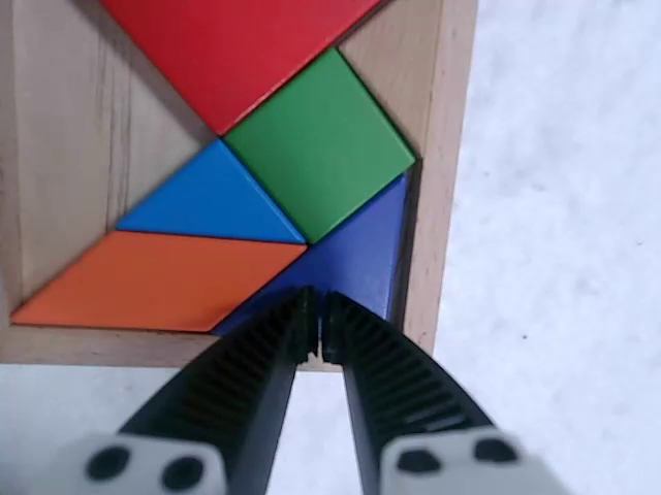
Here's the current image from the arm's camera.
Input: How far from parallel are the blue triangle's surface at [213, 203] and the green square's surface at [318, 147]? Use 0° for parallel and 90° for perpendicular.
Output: 1°
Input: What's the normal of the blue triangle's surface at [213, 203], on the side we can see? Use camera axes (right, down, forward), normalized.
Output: (0.07, 0.19, -0.98)
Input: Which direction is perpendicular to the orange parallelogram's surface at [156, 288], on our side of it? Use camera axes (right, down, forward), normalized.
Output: (0.09, 0.20, -0.98)
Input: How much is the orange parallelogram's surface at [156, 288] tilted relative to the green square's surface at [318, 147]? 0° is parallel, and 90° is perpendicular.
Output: 1°
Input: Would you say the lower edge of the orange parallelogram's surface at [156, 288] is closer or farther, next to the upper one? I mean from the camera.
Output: Farther
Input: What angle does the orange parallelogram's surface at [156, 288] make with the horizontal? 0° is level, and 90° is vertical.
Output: 3°
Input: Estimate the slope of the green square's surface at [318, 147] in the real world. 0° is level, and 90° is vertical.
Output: 3°
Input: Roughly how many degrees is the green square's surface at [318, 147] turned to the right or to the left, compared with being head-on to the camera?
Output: 4° to the right
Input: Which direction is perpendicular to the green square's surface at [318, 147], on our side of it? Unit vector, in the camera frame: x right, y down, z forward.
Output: (0.09, 0.18, -0.98)
